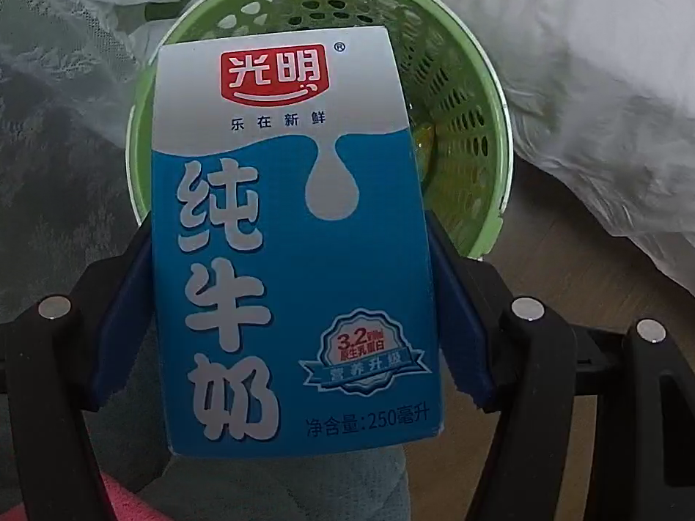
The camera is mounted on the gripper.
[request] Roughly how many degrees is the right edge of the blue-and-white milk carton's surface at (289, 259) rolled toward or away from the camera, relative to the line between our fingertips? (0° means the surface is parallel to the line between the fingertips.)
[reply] 1° toward.
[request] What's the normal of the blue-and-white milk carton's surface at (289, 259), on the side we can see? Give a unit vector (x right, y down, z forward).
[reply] x=0.10, y=-0.12, z=-0.99
